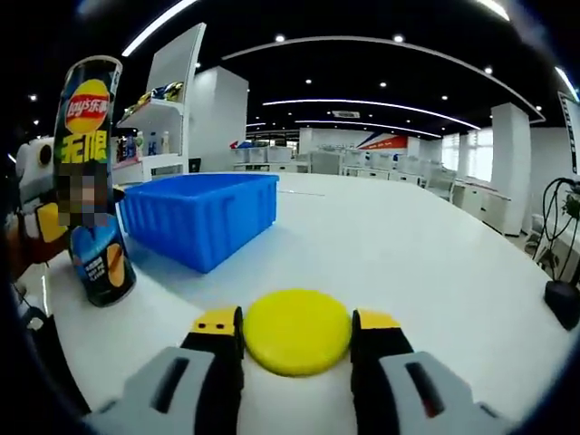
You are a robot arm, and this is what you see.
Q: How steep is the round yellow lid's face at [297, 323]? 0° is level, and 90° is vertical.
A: 4°
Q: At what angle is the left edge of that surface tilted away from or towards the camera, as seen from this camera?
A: towards by 4°
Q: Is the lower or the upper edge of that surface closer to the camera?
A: lower
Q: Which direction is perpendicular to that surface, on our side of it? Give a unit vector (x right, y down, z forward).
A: (0.04, -0.92, -0.38)
